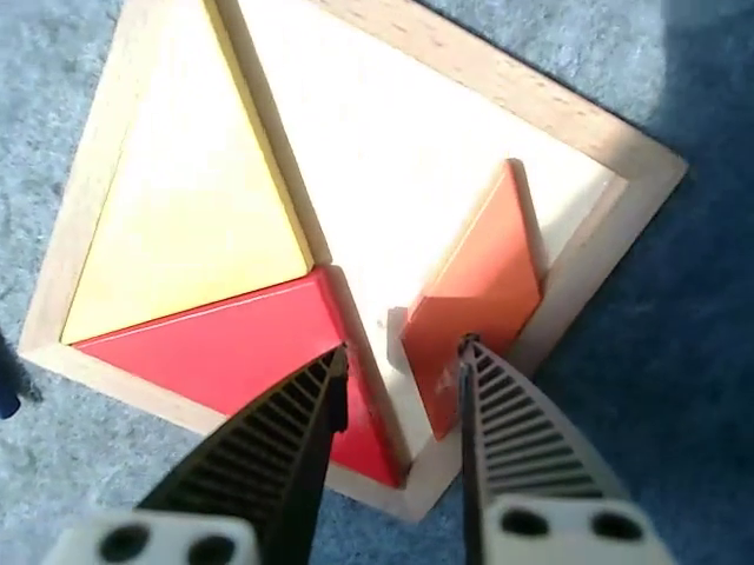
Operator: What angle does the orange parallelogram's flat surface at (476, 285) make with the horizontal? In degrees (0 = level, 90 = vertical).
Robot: 4°
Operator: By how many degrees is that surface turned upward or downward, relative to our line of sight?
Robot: downward by 20°
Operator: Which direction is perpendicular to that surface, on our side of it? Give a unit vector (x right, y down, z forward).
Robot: x=-0.10, y=0.33, z=-0.94
